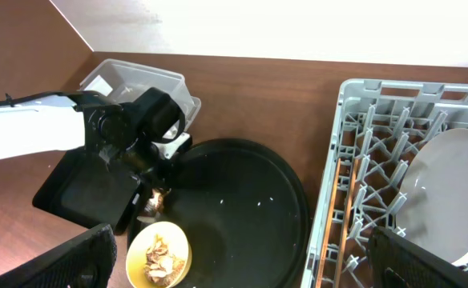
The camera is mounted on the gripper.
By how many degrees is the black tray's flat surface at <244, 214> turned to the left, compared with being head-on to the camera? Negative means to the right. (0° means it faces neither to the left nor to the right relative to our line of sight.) 14
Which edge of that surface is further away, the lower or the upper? Upper.
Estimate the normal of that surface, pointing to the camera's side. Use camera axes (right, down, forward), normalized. (-0.26, -0.53, -0.80)
